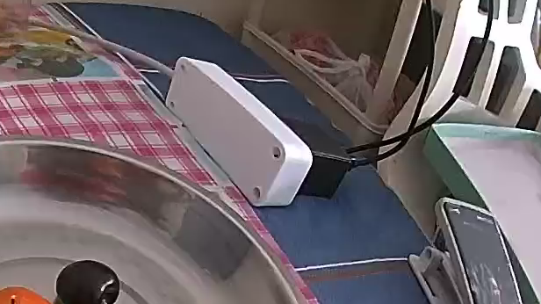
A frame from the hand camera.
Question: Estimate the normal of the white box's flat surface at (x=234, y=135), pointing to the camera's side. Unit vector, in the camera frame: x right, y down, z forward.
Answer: (-0.66, -0.05, -0.75)

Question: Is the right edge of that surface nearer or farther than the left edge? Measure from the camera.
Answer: Nearer.

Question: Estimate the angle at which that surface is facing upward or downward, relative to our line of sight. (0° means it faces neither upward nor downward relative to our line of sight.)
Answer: Upward by 4 degrees.

